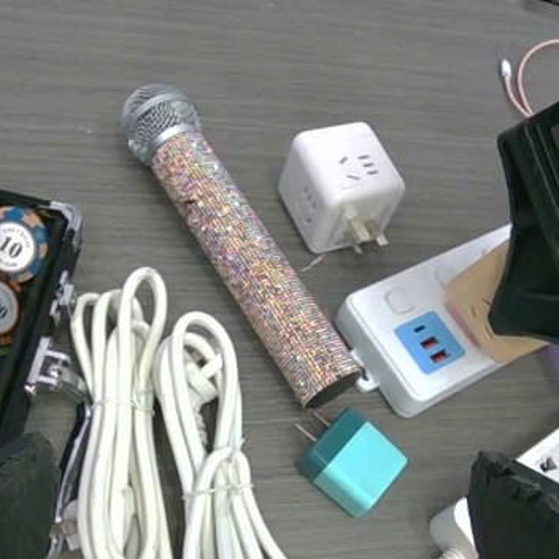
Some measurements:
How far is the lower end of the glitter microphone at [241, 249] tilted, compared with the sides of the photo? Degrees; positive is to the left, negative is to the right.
-34
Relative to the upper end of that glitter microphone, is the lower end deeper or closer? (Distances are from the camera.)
Closer.
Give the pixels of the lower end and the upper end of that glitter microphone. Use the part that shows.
[338, 394] and [135, 90]
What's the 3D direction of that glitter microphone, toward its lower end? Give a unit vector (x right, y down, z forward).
[0.52, 0.77, -0.37]
